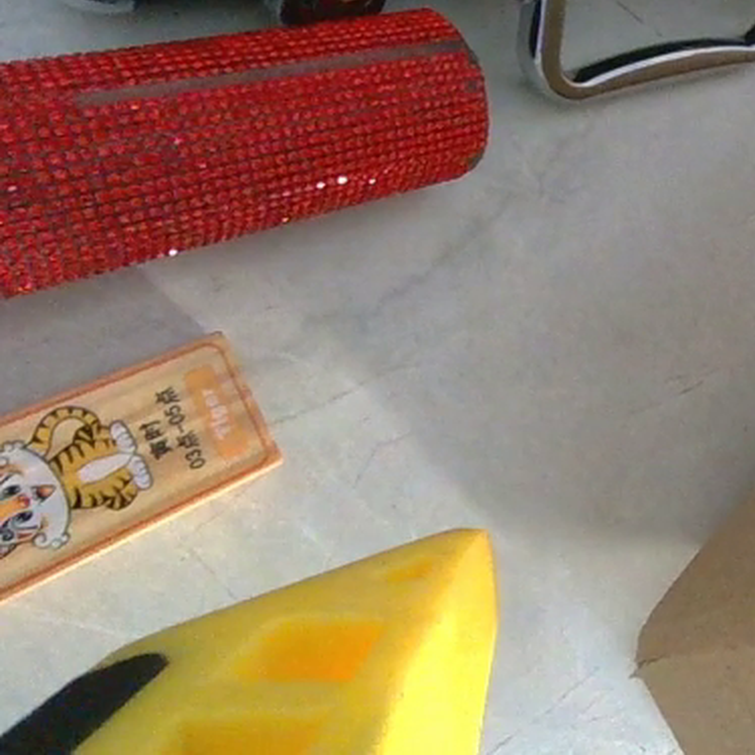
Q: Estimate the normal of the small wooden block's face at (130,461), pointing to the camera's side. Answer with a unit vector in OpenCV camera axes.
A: (0.28, -0.04, -0.96)
